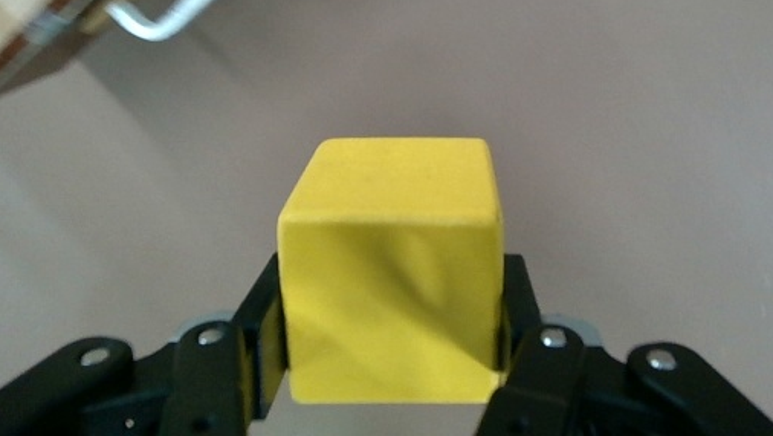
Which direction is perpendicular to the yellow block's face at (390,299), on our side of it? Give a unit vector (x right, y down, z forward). x=-0.07, y=0.42, z=-0.90
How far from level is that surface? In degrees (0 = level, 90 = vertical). 5 deg
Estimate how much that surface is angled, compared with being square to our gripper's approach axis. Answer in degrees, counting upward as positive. -5
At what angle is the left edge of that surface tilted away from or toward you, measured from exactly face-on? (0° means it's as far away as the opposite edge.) away from me by 4 deg
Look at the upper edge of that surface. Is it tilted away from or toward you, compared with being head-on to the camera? toward me
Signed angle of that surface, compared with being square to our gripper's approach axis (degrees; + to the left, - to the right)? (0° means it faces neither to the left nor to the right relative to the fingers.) 0
